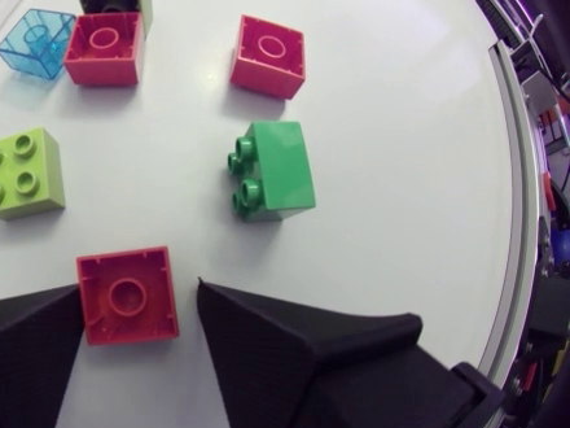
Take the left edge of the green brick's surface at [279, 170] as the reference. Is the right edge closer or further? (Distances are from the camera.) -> further
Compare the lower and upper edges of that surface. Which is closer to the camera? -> the lower edge
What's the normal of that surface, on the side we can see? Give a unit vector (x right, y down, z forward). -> [0.38, -0.15, -0.91]
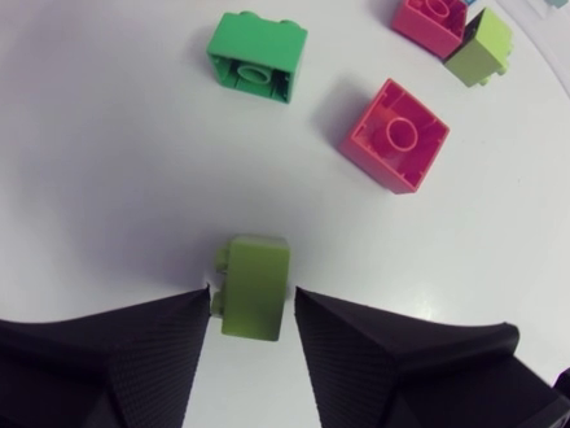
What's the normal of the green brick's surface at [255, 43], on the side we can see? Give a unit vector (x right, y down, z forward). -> [0.04, 0.02, -1.00]
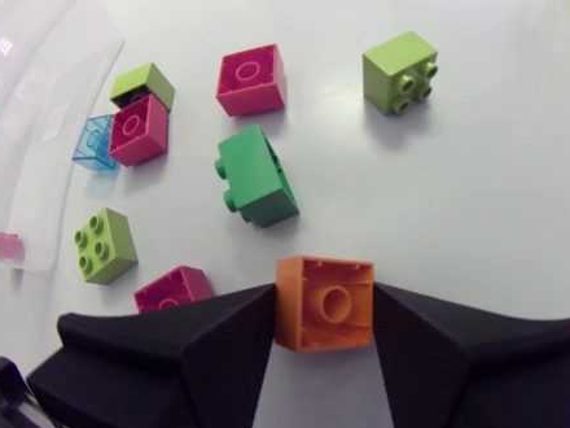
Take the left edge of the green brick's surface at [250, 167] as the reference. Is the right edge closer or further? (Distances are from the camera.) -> closer
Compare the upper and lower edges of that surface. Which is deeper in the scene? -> the upper edge
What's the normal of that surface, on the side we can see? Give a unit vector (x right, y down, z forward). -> [-0.24, -0.26, -0.93]
